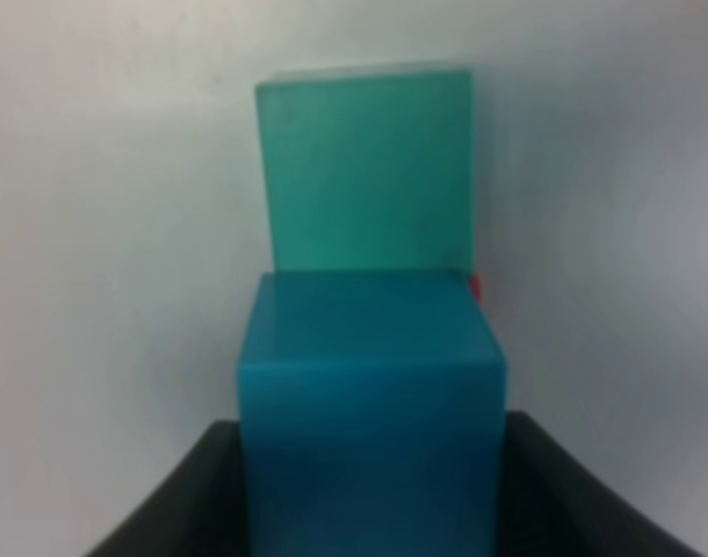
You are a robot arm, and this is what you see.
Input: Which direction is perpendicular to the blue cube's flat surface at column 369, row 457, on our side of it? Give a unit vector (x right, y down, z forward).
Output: x=0.04, y=0.30, z=-0.95
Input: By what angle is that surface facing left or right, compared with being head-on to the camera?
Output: 4 degrees right.
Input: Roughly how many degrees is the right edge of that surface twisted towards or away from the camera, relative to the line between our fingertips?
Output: 1 degree towards.
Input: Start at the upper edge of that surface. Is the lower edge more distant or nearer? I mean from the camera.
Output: More distant.
